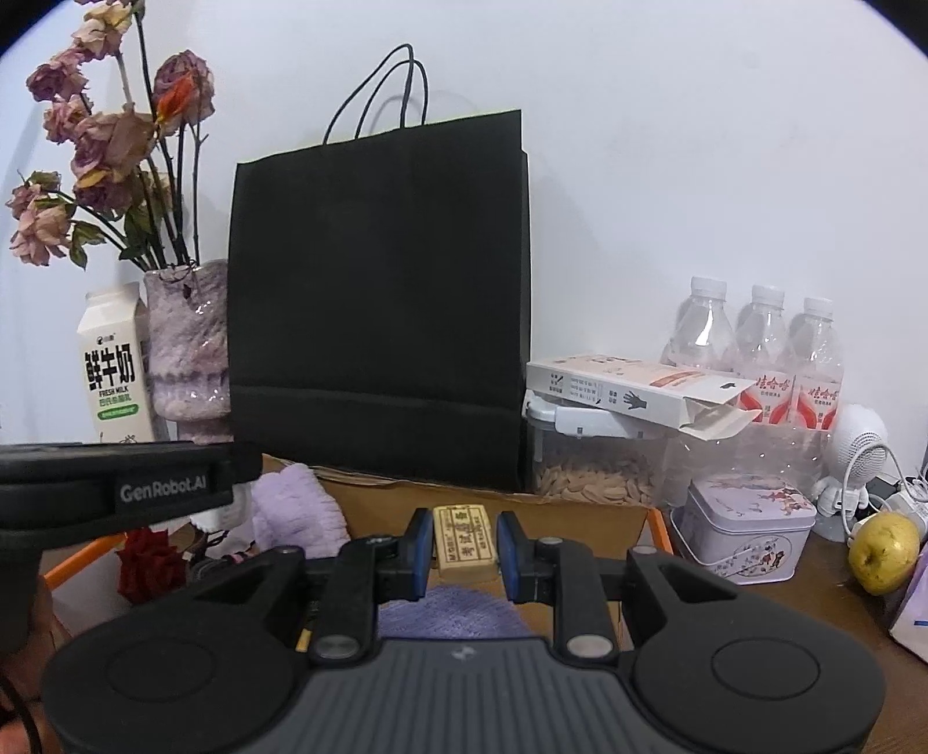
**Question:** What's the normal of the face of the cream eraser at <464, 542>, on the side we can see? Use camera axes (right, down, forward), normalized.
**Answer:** x=-0.03, y=-0.93, z=-0.36

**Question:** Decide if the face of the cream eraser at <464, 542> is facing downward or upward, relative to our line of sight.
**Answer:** up

